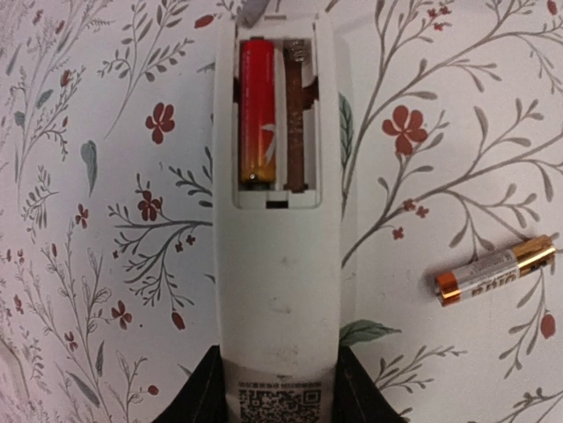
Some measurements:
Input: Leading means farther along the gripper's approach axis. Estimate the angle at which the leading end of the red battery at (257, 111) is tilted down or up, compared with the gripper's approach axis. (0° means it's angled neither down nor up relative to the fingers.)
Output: 66° up
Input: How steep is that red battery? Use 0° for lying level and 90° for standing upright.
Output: 1°
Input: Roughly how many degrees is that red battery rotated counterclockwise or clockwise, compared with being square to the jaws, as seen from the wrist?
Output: 1° counterclockwise
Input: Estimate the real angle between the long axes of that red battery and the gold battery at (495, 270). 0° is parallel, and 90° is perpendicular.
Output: 73°
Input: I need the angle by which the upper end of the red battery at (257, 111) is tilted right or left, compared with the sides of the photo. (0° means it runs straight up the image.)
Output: 1° left
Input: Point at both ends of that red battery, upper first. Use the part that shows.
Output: (257, 40) and (258, 183)
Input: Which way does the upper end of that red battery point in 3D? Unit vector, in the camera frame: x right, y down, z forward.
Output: x=-0.02, y=-1.00, z=-0.04
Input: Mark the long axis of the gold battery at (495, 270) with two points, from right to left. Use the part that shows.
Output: (553, 244) and (436, 293)
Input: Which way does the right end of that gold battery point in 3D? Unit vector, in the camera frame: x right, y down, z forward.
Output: x=0.92, y=-0.31, z=-0.25
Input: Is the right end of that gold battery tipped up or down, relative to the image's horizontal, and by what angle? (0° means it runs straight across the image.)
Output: 23° up
